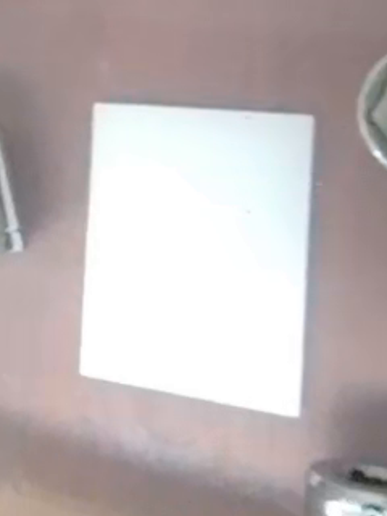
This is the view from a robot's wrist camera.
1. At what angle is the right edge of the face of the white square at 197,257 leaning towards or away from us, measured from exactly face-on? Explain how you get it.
Normal (right, down, forward): x=-0.21, y=0.10, z=-0.97
Result: 12° towards
